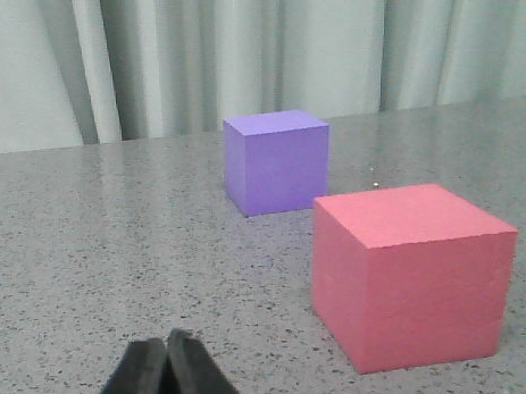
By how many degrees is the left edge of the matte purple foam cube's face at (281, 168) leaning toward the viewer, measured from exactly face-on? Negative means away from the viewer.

19

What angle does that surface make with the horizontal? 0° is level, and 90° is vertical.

89°

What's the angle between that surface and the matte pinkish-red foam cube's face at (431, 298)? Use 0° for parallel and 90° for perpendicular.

3°

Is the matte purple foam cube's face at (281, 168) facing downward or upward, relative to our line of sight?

Down

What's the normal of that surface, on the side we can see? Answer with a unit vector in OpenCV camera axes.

[0.29, 0.34, -0.90]

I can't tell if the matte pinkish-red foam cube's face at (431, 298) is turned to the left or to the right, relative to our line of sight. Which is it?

Right

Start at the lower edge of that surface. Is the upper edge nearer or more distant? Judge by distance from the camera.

Nearer

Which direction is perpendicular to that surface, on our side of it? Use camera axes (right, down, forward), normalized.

[0.25, 0.32, -0.92]

